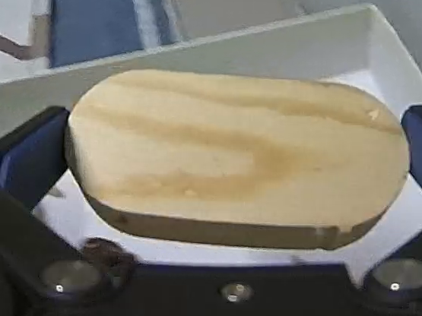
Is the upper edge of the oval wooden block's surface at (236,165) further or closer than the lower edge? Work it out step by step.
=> Normal (right, down, forward): [-0.02, -0.40, -0.92]
Result: Further.
